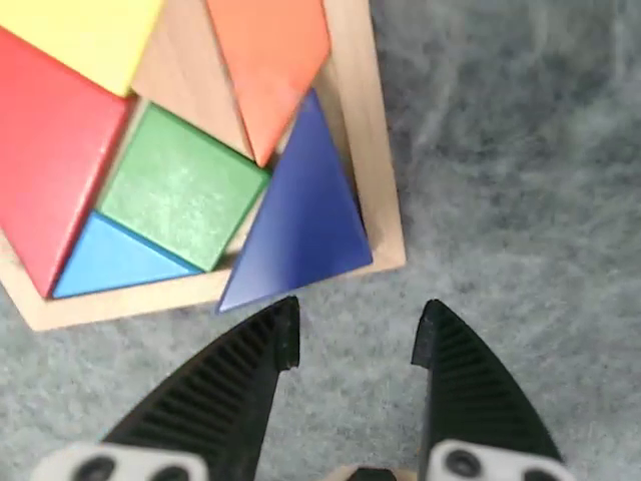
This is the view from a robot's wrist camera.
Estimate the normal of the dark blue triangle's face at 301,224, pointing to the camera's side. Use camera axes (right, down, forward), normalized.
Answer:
(0.00, 0.28, -0.96)
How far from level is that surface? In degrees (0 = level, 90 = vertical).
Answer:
10 degrees
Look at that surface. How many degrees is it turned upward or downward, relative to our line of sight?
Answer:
down by 15 degrees
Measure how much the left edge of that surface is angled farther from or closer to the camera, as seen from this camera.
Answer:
farther by 2 degrees
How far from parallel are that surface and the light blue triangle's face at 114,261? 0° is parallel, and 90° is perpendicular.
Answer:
10 degrees
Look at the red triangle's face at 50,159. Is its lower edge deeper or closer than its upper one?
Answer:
deeper
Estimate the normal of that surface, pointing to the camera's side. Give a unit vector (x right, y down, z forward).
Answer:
(-0.03, 0.41, -0.91)
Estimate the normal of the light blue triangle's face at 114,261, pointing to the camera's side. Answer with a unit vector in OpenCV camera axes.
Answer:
(-0.02, 0.44, -0.90)
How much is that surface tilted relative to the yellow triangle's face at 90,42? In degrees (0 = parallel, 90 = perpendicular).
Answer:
1 degree
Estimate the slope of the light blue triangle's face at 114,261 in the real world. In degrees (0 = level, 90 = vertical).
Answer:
1 degree
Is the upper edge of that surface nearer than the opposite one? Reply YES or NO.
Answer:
YES
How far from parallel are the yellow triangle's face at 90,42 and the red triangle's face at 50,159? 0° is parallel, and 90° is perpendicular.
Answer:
2 degrees
